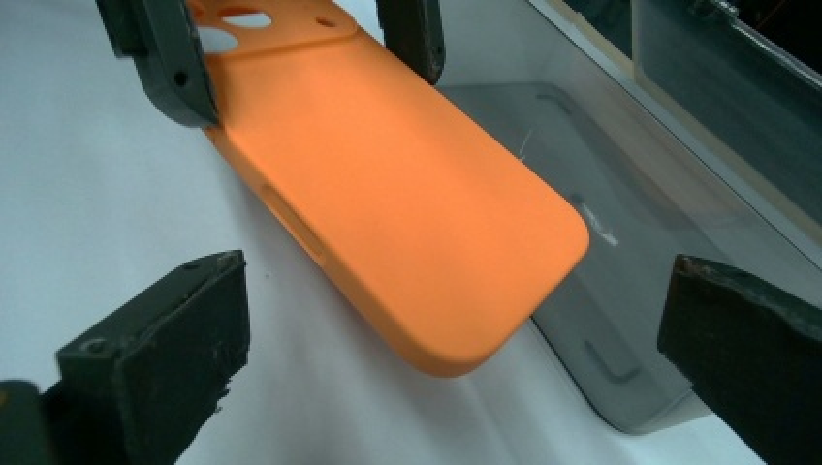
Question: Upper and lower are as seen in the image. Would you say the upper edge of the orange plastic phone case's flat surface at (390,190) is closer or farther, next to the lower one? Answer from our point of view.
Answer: Farther

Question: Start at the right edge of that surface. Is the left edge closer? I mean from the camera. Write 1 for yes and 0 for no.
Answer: 1

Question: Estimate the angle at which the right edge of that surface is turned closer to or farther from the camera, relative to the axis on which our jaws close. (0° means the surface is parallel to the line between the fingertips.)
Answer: Farther from the camera by 17°

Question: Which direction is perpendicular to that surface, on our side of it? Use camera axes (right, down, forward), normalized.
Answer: (0.31, -0.59, -0.75)

